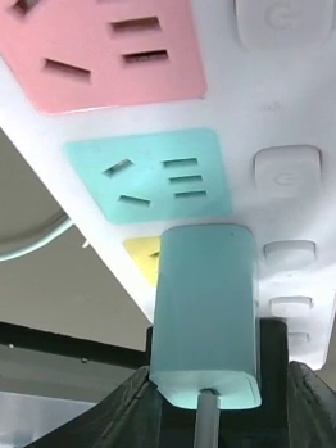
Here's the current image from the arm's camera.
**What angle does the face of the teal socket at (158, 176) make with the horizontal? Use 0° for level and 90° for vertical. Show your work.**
Normal (right, down, forward): [-0.04, 0.86, -0.51]
Up: [-0.03, 0.85, -0.52]
Result: 1 deg

